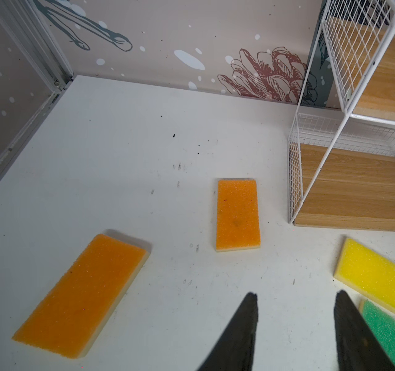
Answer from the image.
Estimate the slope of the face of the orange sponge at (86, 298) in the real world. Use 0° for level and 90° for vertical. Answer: 4°.
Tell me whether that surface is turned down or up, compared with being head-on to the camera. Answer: Up.
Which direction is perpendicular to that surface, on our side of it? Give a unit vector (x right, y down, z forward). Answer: [-0.06, -0.52, -0.85]
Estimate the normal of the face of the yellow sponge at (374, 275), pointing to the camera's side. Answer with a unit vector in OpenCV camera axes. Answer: [-0.15, -0.52, -0.84]
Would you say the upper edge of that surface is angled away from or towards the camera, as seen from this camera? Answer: Away from the camera.
